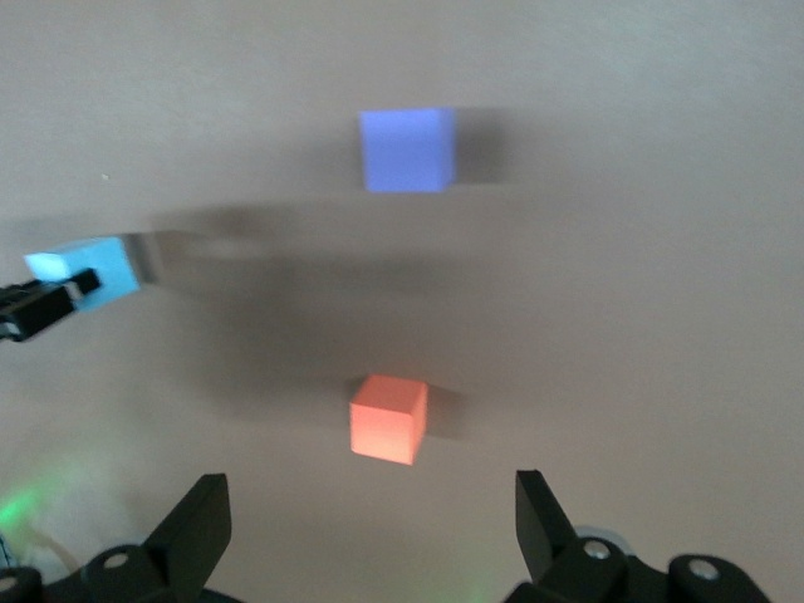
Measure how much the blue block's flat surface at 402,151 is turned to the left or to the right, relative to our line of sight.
left by 16°
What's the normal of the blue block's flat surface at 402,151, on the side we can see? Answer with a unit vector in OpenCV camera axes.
[-0.28, 0.36, -0.89]
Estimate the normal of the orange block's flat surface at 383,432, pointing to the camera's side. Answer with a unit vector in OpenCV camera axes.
[-0.29, 0.36, -0.89]
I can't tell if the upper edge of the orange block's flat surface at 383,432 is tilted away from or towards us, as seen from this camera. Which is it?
towards
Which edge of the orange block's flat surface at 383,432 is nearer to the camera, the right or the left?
right
